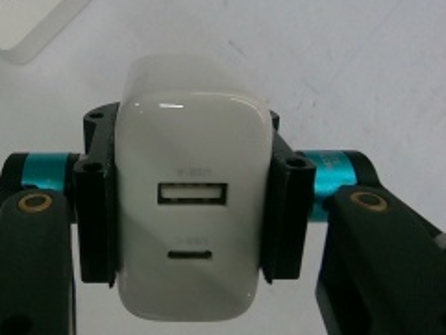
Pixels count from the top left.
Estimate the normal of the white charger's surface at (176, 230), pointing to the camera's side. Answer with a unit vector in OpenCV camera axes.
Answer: [0.20, 0.40, -0.90]
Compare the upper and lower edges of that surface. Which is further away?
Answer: lower
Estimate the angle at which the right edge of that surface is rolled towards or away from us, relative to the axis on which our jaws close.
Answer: 0°
